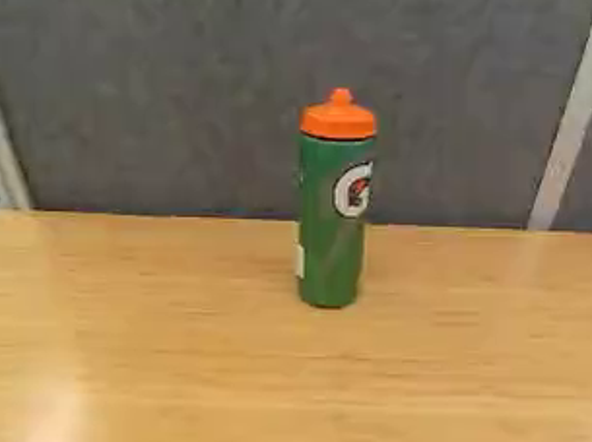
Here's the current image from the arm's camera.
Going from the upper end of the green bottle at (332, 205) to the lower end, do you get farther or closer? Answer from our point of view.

farther

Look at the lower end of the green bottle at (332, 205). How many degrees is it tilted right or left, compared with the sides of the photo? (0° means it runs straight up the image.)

left by 4°

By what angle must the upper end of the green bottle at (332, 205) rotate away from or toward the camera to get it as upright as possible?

turn it toward the camera by 1°

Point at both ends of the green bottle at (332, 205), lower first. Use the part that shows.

(325, 307) and (341, 87)

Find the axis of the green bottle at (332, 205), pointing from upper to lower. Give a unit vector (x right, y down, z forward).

x=-0.03, y=0.93, z=0.35

